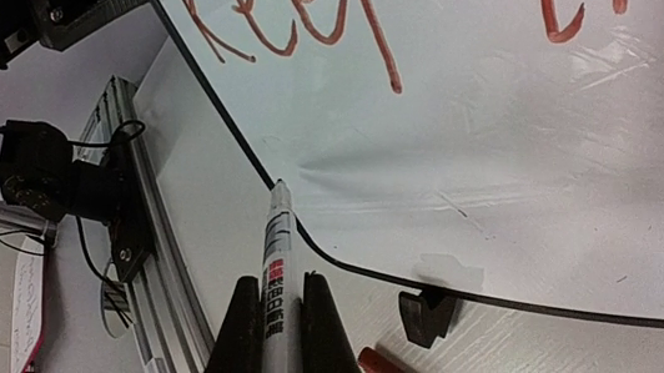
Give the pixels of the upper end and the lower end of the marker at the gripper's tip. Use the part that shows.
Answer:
(280, 181) and (281, 372)
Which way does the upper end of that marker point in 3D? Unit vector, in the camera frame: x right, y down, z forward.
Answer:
x=-0.12, y=-0.33, z=0.94
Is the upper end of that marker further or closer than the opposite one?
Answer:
further
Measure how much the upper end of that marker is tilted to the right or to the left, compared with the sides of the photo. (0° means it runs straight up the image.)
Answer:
0°
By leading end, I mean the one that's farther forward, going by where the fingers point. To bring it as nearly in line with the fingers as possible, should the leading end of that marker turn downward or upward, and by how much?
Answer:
turn it 22° up
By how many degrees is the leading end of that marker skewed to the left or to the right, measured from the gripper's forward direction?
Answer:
1° left
